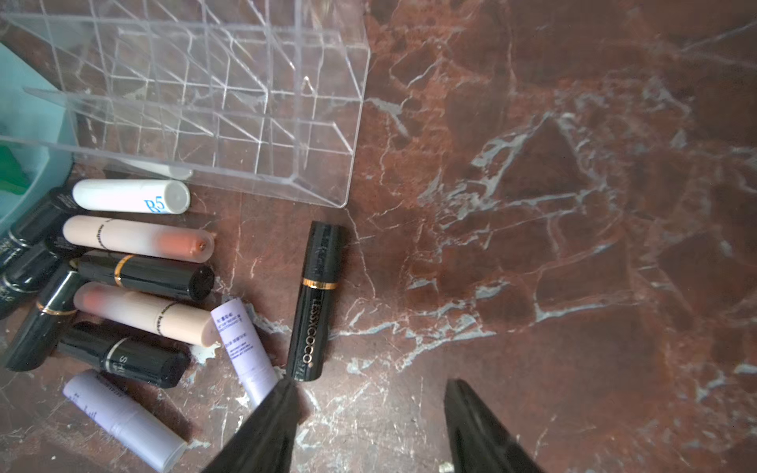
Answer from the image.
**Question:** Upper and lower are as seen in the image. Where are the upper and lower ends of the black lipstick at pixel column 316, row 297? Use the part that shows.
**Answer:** column 330, row 224 and column 299, row 380

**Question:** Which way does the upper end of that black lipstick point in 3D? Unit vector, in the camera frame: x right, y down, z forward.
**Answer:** [0.20, -0.98, 0.03]

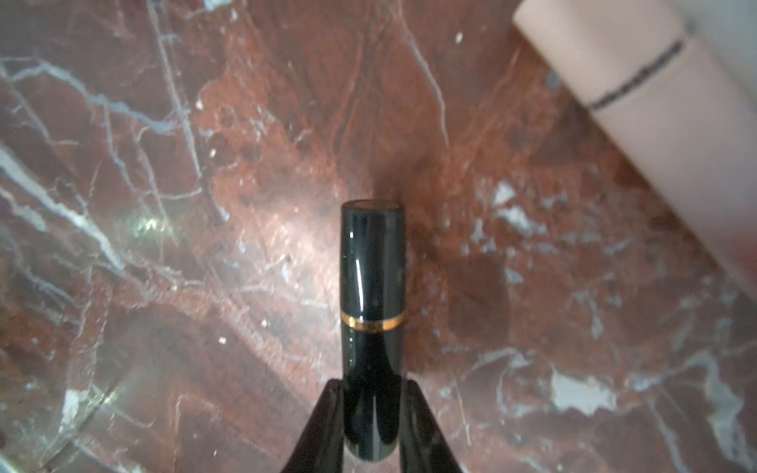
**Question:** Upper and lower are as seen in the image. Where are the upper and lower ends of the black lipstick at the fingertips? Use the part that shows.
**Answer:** column 370, row 200 and column 372, row 460

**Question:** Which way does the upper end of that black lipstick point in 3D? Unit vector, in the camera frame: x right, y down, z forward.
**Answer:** [0.00, -0.98, -0.21]

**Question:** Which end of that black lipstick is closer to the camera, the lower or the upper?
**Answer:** Upper

